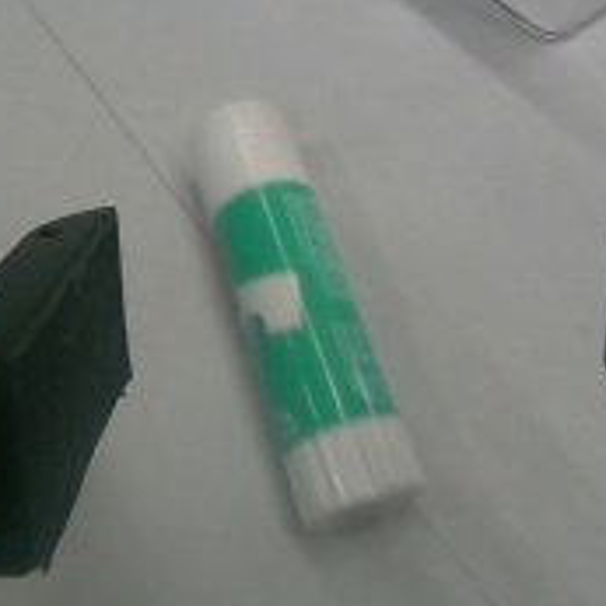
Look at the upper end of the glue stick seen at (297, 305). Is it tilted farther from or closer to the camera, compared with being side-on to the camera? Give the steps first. Ends: upper (229, 105); lower (369, 516)
Axis, lower to upper (right, down, forward): [-0.30, -0.87, 0.39]
Result: Farther.
